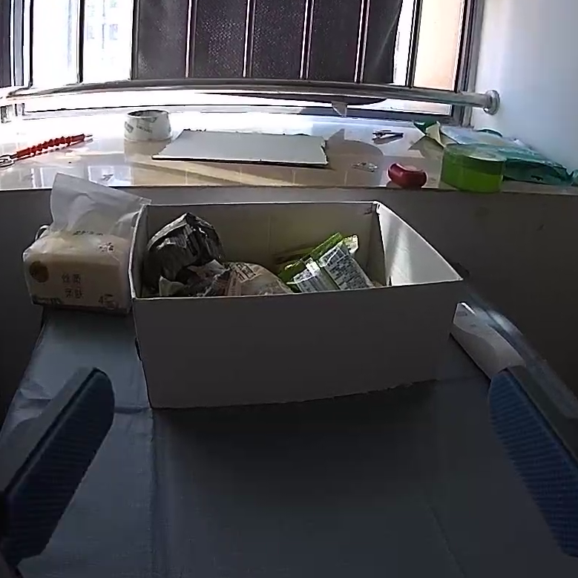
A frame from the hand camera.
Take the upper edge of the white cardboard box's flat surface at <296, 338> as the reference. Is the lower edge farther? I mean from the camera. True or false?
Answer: true
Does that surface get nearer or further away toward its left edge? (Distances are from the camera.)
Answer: nearer
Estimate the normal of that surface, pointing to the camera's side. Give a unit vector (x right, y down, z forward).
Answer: x=0.19, y=0.51, z=-0.84
